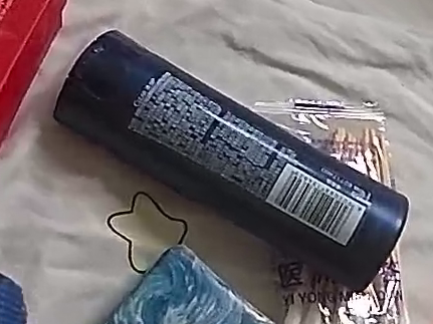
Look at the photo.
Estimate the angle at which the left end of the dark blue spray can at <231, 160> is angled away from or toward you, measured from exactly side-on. Away by 6 deg.
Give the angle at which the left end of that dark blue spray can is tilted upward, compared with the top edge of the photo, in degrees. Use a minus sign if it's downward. 32
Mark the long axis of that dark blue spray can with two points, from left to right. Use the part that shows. <76, 61> and <389, 254>
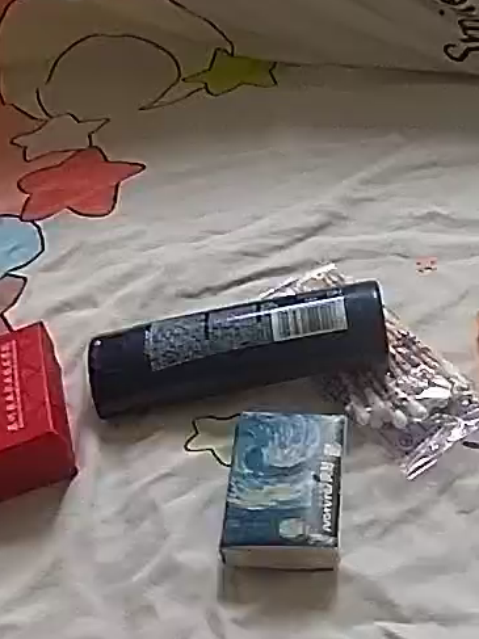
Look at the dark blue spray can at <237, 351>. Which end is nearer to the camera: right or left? Right.
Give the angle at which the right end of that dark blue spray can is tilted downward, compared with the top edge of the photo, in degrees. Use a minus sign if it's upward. -11
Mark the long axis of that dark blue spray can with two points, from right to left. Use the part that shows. <386, 323> and <90, 381>
